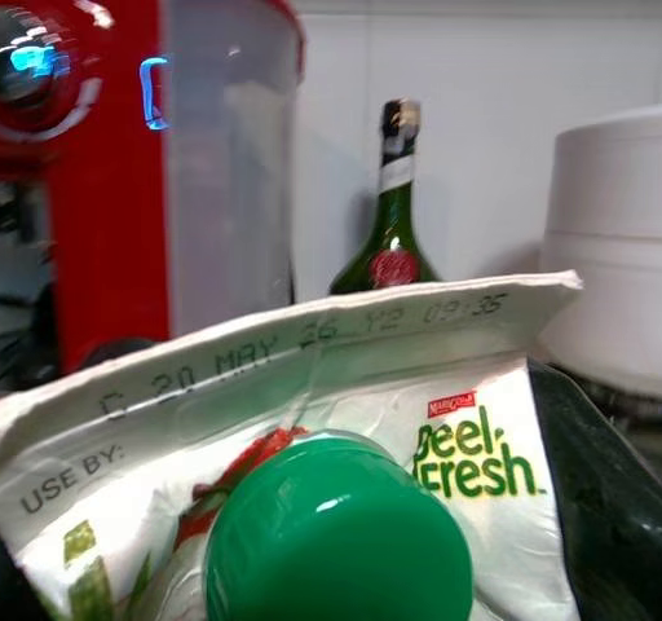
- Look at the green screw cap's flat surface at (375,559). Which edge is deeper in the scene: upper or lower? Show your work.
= Normal (right, down, forward): (0.28, 0.14, -0.95)
Result: lower
